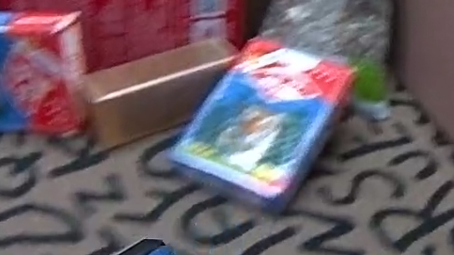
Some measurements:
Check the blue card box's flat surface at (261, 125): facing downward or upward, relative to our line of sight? Up.
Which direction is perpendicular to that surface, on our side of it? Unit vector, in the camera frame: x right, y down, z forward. [-0.09, -0.63, -0.77]
